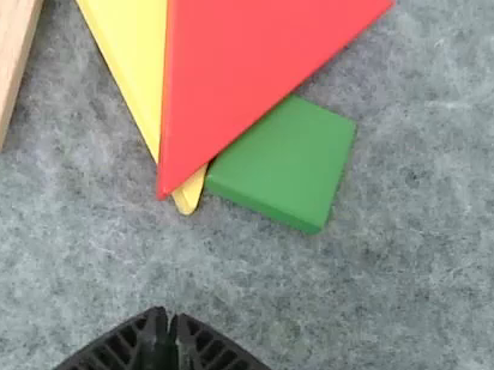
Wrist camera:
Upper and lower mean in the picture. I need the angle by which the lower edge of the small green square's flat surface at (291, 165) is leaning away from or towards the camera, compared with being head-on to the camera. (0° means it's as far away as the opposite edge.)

17° towards

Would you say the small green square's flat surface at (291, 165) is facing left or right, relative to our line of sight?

right

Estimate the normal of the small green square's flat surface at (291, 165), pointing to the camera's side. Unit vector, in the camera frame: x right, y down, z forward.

(0.29, -0.24, -0.93)

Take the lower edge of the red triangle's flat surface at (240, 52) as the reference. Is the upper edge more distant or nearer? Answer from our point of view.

more distant

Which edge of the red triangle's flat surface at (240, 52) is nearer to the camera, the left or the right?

left

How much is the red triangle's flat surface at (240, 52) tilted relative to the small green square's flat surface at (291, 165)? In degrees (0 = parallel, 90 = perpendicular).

2°

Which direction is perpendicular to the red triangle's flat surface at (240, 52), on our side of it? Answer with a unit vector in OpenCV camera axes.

(0.32, -0.23, -0.92)

